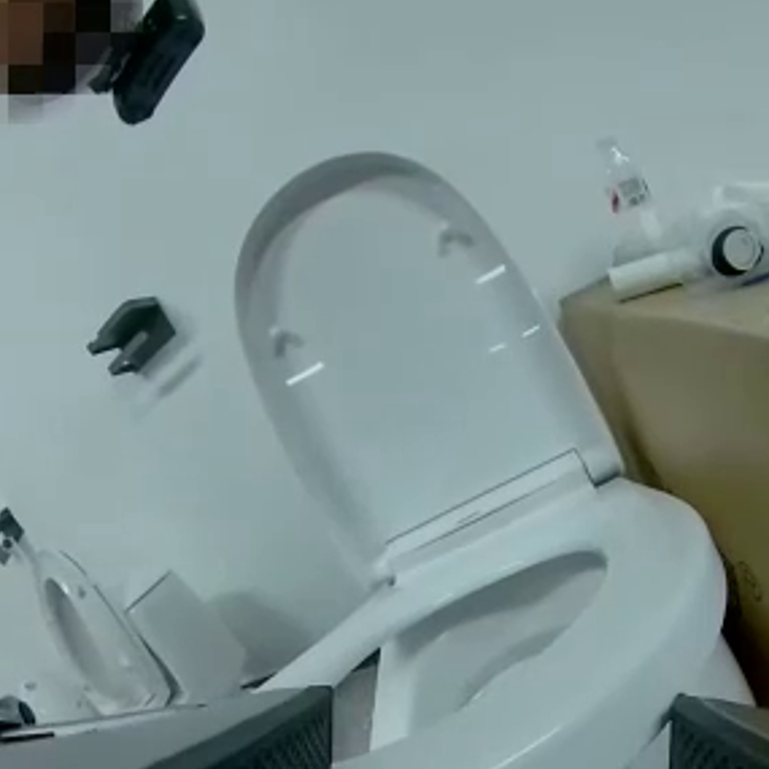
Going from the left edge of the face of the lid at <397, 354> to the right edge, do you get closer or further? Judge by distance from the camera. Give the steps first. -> Normal (right, down, forward): x=-0.28, y=0.02, z=-0.96
Result: closer
